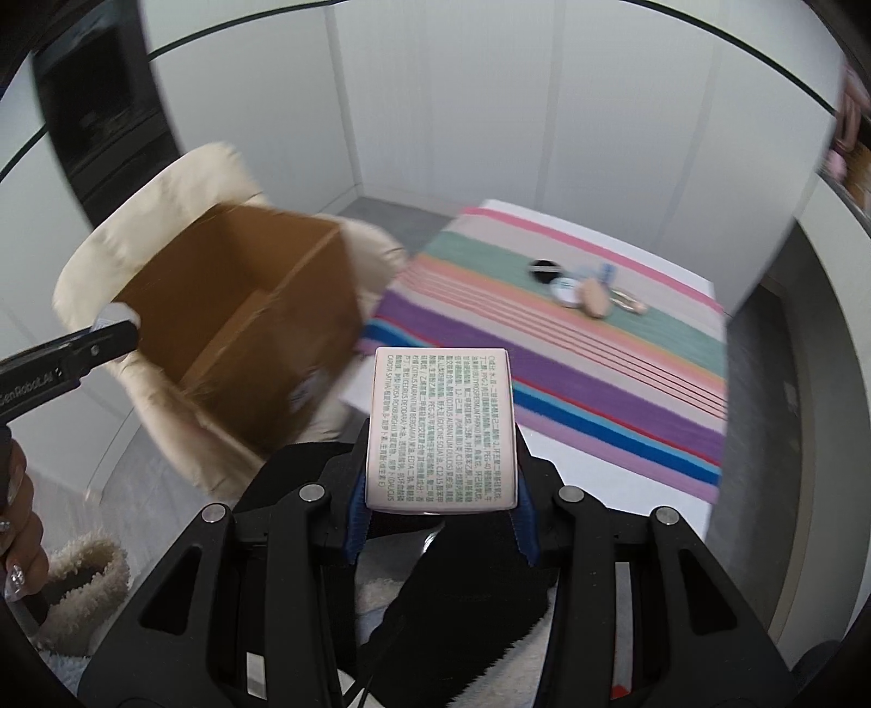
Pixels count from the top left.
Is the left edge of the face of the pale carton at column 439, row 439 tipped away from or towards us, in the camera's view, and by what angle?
2 deg away
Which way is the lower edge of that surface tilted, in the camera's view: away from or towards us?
towards
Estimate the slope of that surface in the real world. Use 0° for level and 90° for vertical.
4 deg
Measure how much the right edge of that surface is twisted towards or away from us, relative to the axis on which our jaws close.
2 deg towards
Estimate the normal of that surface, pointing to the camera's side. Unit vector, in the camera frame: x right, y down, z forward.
x=-0.04, y=-0.48, z=-0.87
